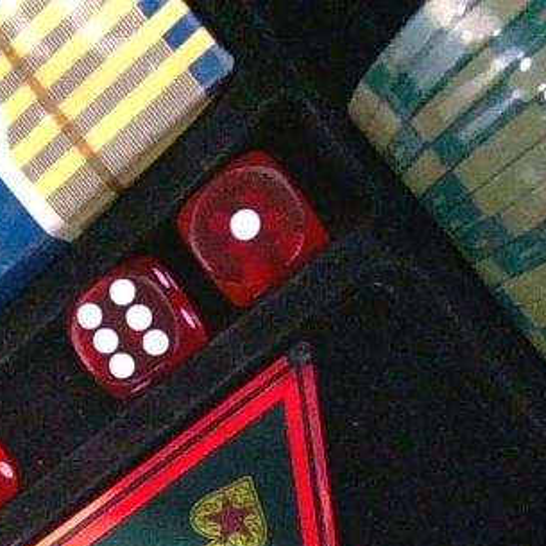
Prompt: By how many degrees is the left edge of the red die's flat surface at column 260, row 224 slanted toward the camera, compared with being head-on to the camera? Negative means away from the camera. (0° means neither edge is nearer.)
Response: -7

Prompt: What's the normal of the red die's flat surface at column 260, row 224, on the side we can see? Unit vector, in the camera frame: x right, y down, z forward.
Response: [-0.11, 0.05, -0.99]

